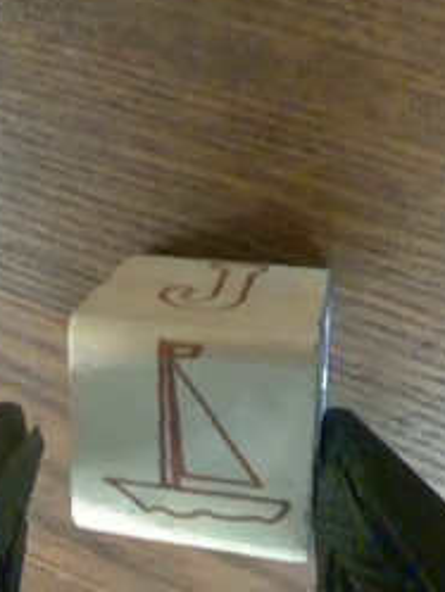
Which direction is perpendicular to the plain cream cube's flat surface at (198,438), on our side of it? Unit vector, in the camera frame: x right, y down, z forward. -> x=-0.20, y=0.31, z=-0.93
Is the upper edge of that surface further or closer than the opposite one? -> closer
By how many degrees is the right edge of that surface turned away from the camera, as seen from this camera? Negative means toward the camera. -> -15
